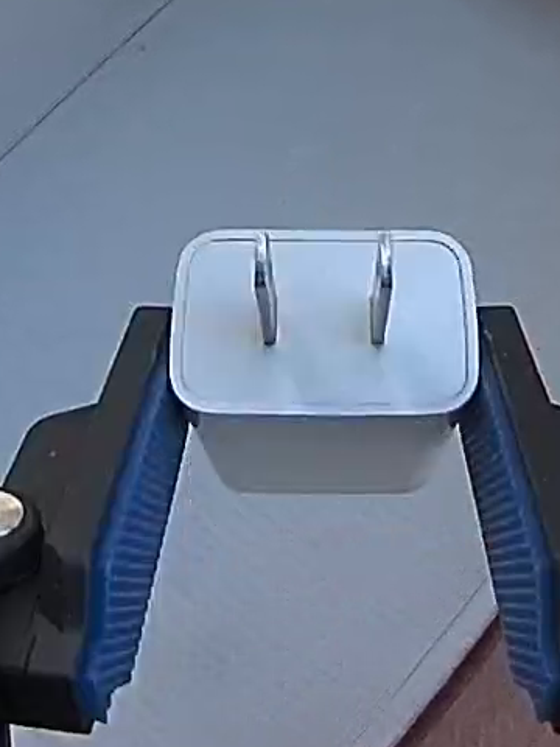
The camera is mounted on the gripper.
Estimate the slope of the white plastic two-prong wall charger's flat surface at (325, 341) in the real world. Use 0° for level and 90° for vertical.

1 degree

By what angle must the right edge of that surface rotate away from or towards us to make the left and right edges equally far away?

turn it away from us by 1 degree

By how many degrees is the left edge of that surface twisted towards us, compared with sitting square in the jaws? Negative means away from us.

-1

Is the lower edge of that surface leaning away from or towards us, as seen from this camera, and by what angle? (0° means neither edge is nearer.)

towards by 19 degrees

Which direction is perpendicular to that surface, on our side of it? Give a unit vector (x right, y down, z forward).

x=-0.06, y=-0.29, z=-0.96

